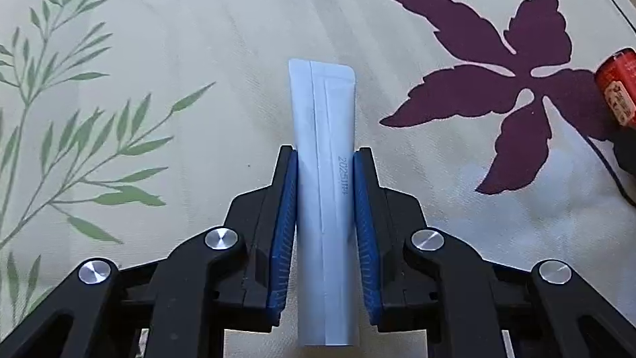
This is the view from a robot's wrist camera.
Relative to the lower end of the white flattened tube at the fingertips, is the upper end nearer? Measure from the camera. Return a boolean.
false

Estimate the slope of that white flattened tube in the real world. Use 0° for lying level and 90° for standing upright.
7°

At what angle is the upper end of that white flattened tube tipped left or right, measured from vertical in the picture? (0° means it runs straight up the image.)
1° left

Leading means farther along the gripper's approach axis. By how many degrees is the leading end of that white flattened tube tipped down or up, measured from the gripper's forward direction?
41° up

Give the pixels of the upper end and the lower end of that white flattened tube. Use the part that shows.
(323, 58) and (330, 347)

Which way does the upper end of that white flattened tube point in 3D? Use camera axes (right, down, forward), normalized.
(-0.01, -0.95, 0.30)

